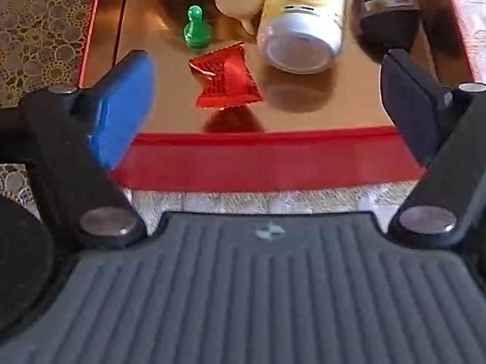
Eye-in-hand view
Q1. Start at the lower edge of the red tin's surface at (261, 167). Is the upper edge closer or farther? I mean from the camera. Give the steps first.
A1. Normal (right, down, forward): (0.00, 0.93, -0.37)
Result: Closer.

